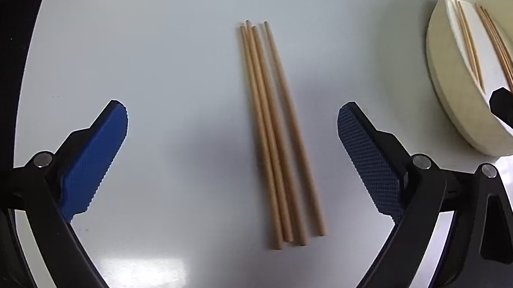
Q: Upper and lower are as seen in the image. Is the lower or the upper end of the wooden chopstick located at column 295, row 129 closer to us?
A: lower
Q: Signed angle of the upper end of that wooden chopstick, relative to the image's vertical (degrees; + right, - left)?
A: -14
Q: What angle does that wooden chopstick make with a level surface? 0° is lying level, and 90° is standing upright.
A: 1 degree
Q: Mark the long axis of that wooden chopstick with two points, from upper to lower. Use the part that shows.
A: column 265, row 21 and column 321, row 236
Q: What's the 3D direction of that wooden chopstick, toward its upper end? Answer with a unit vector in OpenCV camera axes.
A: [-0.20, -0.96, 0.19]
